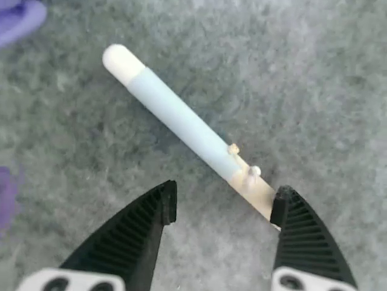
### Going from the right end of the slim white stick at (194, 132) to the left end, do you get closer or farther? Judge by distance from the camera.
Closer.

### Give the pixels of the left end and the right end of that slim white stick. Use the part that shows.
(107, 48) and (277, 212)

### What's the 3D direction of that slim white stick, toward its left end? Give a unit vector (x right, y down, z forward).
(-0.71, -0.67, -0.22)

